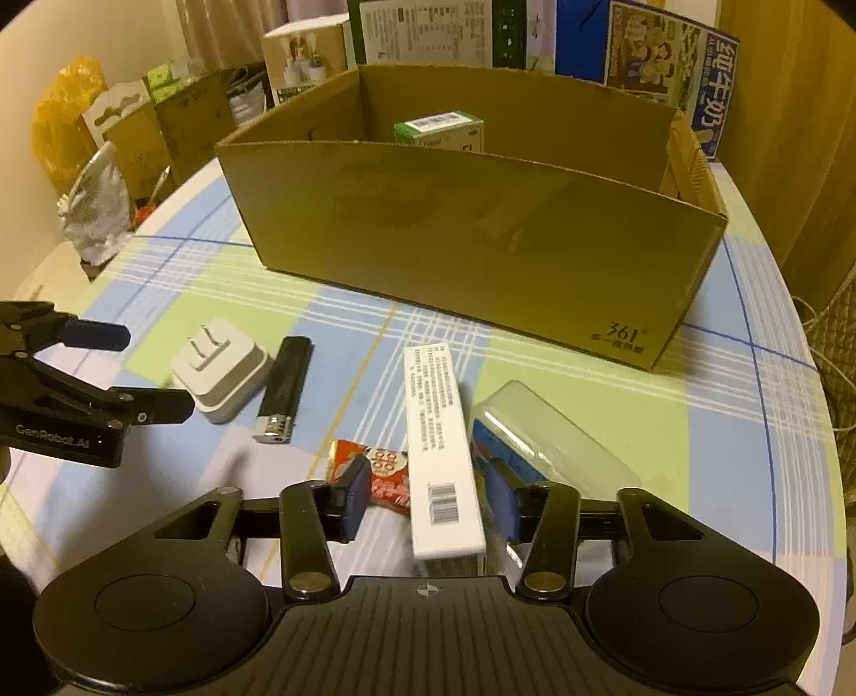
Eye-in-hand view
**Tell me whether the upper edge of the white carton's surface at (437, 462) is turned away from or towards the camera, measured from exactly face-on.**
away from the camera

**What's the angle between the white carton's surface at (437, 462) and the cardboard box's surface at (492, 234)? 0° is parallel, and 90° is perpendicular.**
78 degrees

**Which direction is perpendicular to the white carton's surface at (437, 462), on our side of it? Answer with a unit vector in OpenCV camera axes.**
[-0.15, -0.78, -0.60]

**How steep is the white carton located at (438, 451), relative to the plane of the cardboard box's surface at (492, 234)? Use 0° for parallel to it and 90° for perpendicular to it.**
58 degrees

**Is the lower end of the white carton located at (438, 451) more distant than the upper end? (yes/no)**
no

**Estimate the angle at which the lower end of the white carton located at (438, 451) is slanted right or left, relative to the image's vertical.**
right by 7 degrees

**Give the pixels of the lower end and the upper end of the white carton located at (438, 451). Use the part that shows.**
(450, 557) and (425, 344)

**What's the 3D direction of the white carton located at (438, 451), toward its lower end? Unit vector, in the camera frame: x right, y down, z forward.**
[0.08, 0.60, -0.80]

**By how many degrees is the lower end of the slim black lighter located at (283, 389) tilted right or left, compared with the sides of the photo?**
left by 13 degrees

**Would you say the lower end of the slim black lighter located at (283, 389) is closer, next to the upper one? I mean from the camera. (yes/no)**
yes

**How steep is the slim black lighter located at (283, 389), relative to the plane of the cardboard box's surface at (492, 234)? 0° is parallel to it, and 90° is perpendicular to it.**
67 degrees

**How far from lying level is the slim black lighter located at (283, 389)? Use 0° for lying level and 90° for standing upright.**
1 degree

